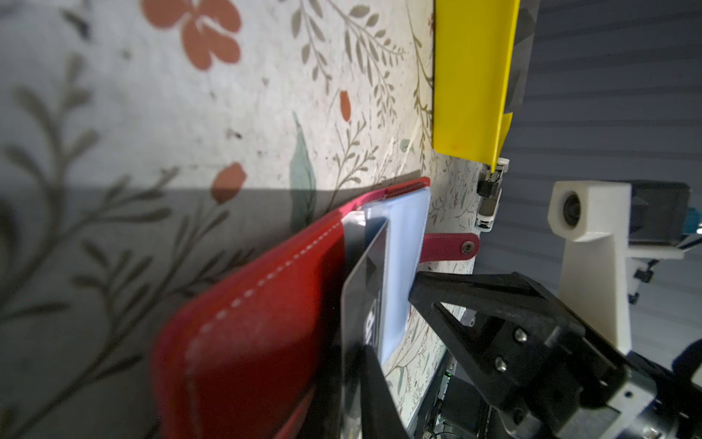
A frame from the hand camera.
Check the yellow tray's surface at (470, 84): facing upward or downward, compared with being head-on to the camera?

Down.

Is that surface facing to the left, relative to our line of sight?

Yep.

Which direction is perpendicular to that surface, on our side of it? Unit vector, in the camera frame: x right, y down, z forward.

(-0.71, 0.48, -0.52)

